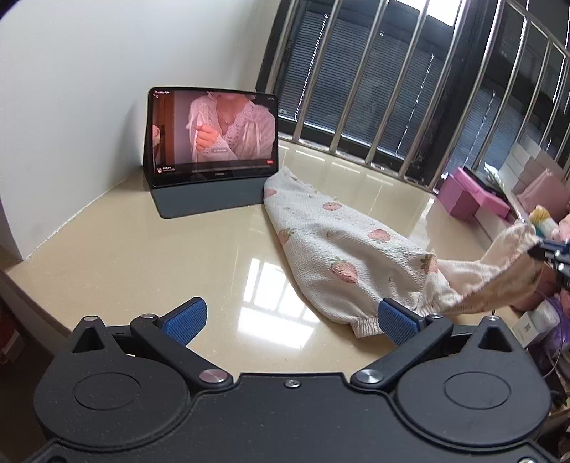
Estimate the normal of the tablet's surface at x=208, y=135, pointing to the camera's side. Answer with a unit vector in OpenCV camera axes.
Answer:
(0.63, 0.22, -0.74)
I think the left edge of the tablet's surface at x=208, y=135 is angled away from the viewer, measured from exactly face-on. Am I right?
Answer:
Nope.
